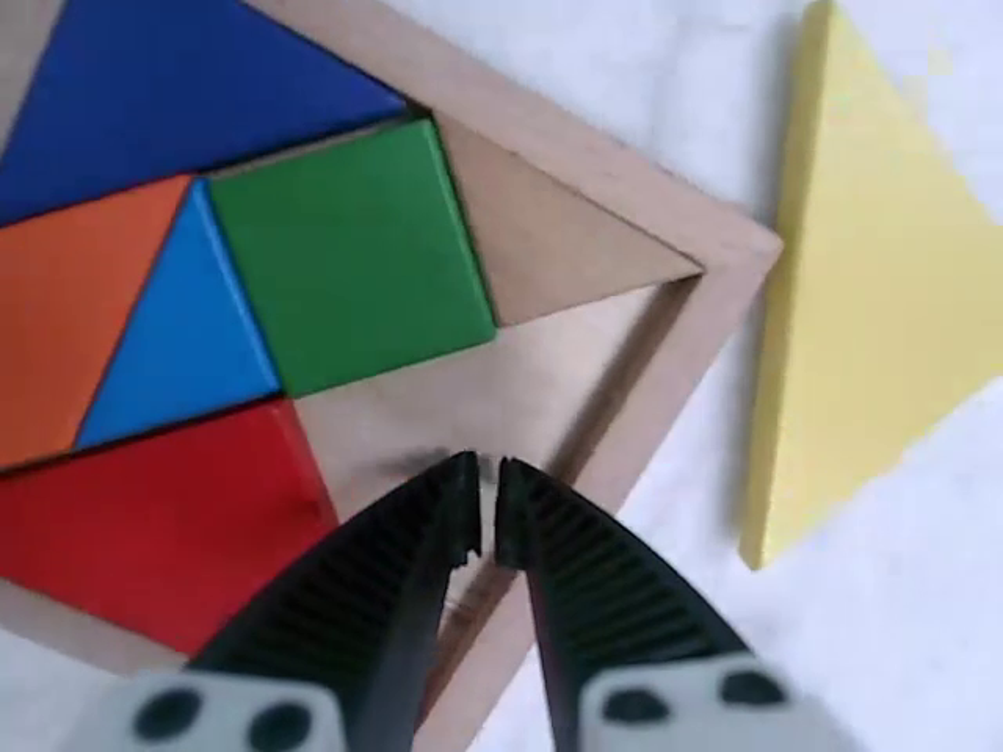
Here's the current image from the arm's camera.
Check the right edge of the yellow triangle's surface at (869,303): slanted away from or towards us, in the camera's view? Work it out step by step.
Normal (right, down, forward): x=0.09, y=0.20, z=-0.98
Result: Away from us.
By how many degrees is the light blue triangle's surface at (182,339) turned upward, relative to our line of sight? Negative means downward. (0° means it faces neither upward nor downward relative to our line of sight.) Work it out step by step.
Normal (right, down, forward): x=-0.01, y=0.22, z=-0.97
Result: -11
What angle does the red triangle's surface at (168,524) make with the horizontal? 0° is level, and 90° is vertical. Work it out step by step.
Normal (right, down, forward): x=0.02, y=0.26, z=-0.97
Up: x=0.04, y=0.21, z=-0.98
Result: 3 degrees.
